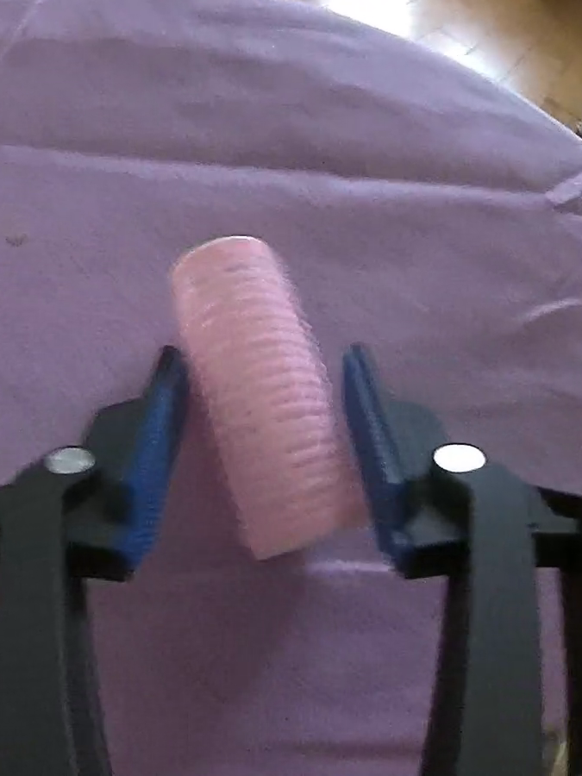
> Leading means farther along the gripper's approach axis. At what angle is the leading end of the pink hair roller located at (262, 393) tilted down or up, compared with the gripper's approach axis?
41° up
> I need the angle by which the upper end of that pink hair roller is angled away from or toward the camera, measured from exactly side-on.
16° away
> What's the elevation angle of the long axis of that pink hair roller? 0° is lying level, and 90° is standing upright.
1°
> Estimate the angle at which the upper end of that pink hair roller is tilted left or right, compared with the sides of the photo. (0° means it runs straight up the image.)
19° left
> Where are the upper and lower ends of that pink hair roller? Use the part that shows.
(212, 240) and (314, 544)
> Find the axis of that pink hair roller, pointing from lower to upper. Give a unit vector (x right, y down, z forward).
x=-0.32, y=-0.91, z=0.24
